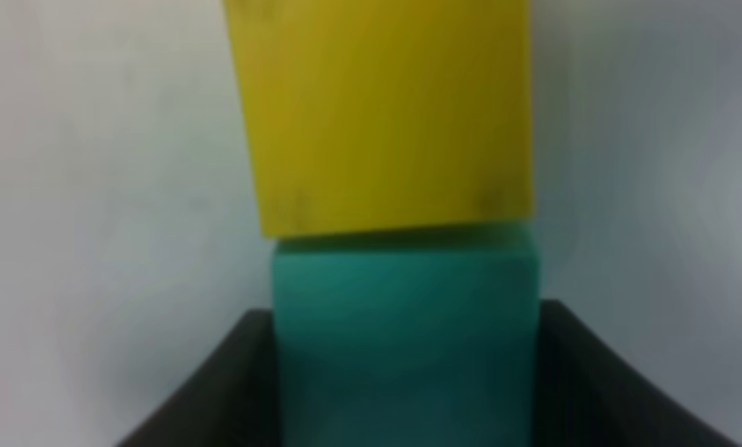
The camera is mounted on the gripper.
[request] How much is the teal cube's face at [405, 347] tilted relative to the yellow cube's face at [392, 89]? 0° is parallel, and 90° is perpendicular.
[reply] 2°
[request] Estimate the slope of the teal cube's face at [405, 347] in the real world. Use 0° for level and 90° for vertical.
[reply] 4°
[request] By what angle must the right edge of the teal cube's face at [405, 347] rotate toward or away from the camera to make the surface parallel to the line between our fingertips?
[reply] turn it 2° away from the camera
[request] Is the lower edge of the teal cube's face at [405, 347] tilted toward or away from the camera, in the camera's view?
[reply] away
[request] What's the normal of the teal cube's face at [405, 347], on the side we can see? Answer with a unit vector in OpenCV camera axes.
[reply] [-0.02, 0.30, -0.95]
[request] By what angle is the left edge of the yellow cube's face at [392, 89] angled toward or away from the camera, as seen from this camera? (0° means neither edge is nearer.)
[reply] 2° toward
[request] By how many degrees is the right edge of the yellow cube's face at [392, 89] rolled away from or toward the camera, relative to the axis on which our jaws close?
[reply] 0°
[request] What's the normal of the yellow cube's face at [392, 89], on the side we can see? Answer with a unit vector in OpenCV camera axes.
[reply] [0.01, 0.32, -0.95]
